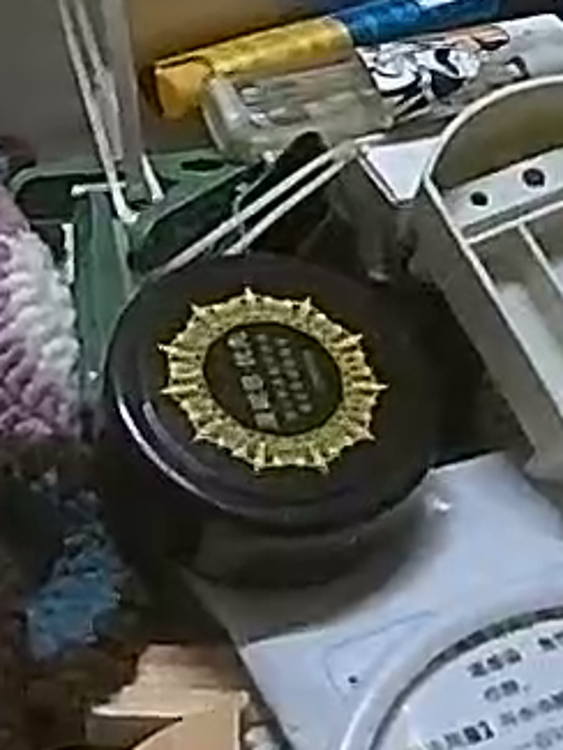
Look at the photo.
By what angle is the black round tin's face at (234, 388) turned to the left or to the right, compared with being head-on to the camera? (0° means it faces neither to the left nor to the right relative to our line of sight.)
right by 13 deg
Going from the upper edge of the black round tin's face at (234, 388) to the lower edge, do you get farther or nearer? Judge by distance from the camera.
nearer
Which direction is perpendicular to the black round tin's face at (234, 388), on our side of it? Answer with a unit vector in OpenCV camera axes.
(0.21, -0.57, -0.80)
